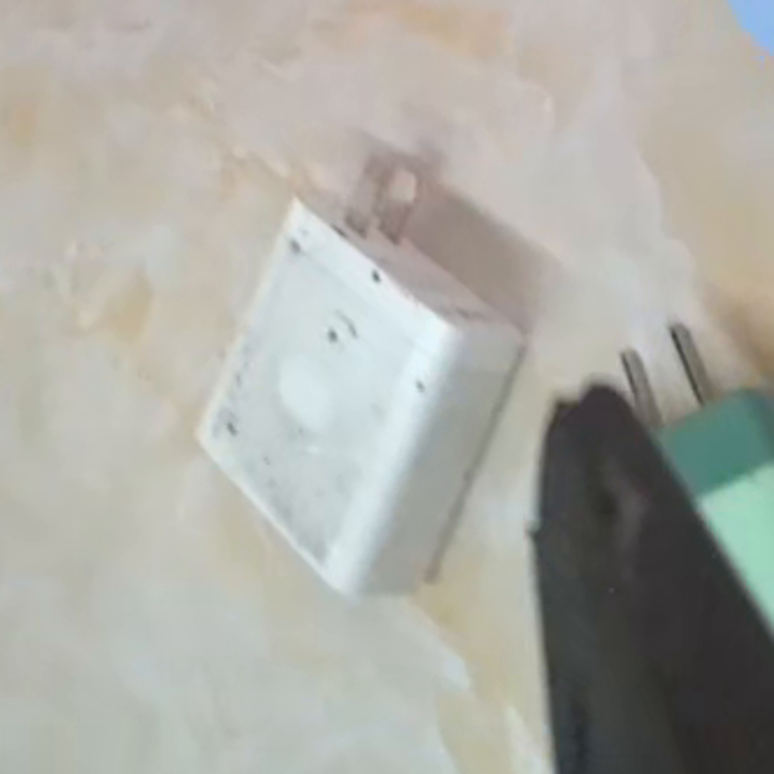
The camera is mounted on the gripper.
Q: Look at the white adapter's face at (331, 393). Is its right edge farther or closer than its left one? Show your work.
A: Normal (right, down, forward): [-0.59, -0.03, -0.81]
Result: Closer
